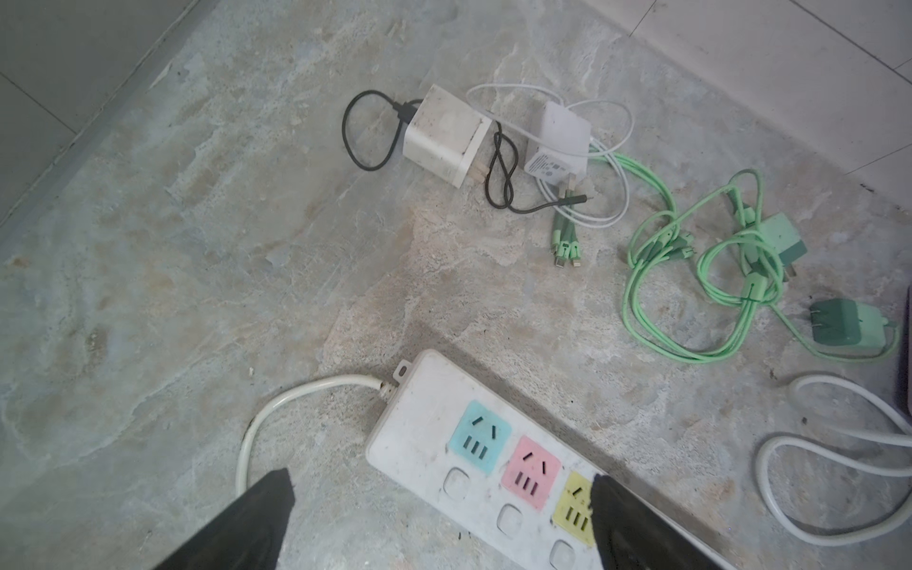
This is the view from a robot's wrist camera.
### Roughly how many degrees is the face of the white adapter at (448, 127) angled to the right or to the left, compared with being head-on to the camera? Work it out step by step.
Normal (right, down, forward): (0.23, -0.27, -0.94)
Result: 16° right.

